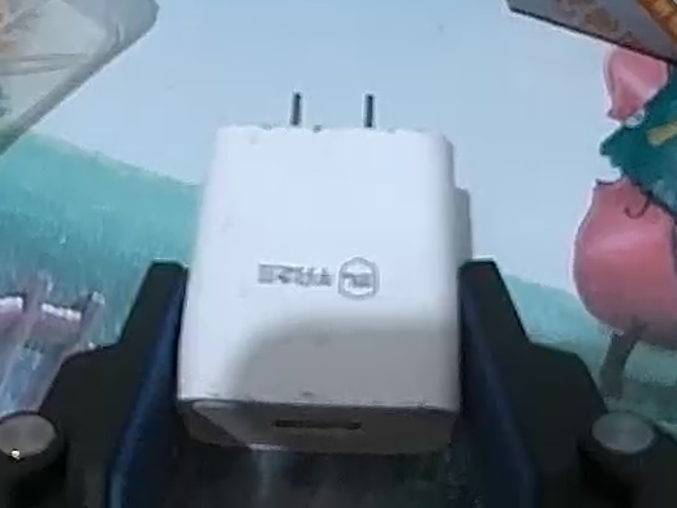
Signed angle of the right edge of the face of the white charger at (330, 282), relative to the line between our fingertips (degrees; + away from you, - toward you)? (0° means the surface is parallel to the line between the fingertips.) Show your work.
Normal (right, down, forward): (-0.01, -0.44, -0.90)
Line between the fingertips: (1.00, 0.00, 0.02)
Result: -2
